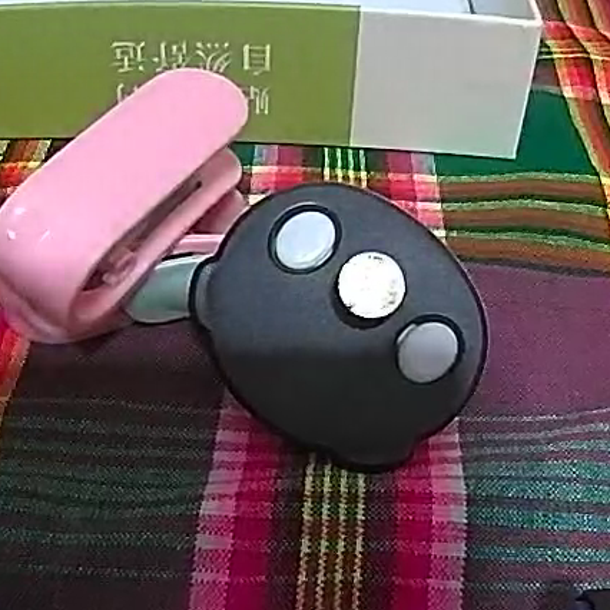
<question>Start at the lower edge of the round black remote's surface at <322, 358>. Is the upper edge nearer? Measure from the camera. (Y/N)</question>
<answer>N</answer>
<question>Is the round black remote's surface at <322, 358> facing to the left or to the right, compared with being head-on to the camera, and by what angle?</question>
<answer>2 degrees to the right</answer>
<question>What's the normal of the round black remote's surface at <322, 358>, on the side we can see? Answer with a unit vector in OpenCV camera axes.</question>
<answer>(0.01, -0.25, -0.97)</answer>
